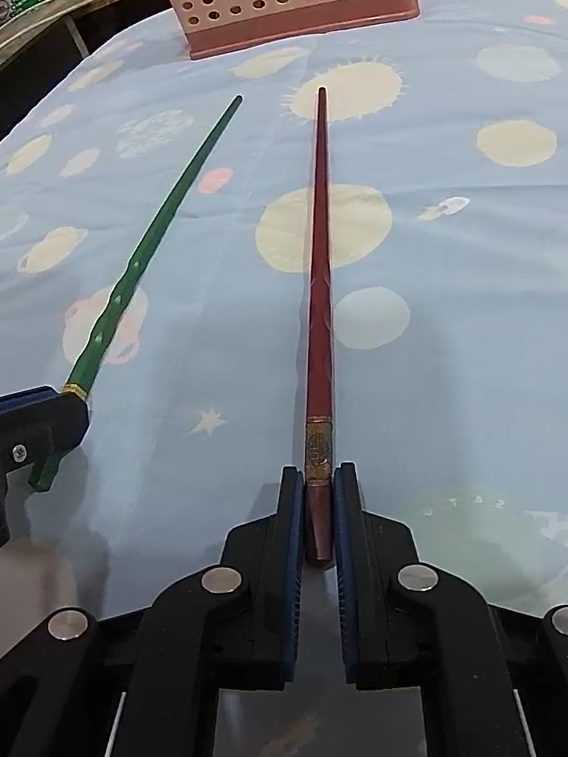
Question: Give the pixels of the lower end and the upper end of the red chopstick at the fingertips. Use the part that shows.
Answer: (317, 567) and (322, 88)

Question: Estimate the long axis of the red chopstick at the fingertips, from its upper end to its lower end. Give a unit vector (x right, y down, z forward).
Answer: [-0.05, 0.85, -0.53]

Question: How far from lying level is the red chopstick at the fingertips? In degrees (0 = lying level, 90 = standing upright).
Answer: 1°.

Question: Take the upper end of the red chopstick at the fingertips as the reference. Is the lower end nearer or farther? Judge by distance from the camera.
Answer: Nearer.

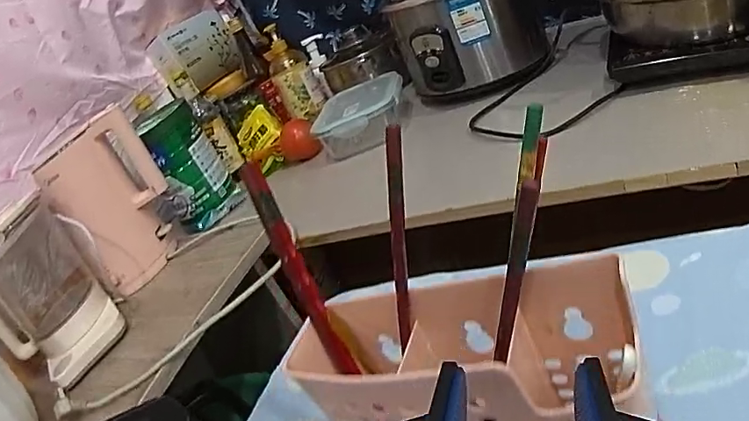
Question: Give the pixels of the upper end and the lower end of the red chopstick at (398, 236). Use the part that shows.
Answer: (392, 124) and (407, 348)

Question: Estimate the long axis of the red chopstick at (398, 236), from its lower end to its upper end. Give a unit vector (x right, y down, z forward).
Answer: [-0.07, -0.97, -0.21]

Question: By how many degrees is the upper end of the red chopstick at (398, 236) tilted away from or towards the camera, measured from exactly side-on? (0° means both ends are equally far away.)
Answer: Towards by 16°.

